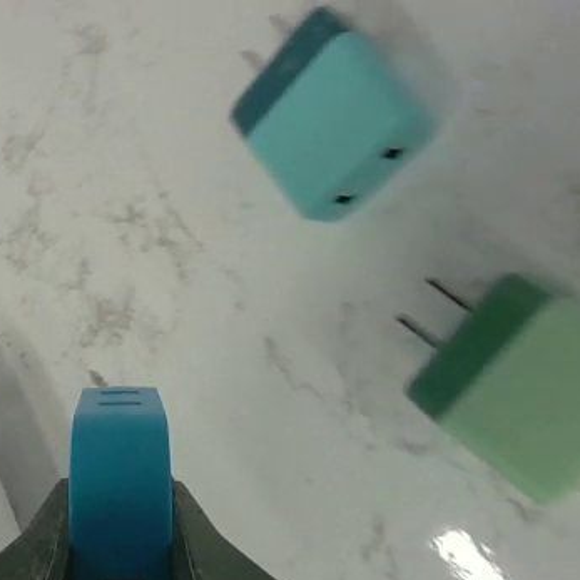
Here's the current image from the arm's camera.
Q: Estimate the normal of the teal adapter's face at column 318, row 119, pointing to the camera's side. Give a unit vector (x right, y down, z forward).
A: x=-0.45, y=0.05, z=-0.89
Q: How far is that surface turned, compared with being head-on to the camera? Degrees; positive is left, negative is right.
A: 26
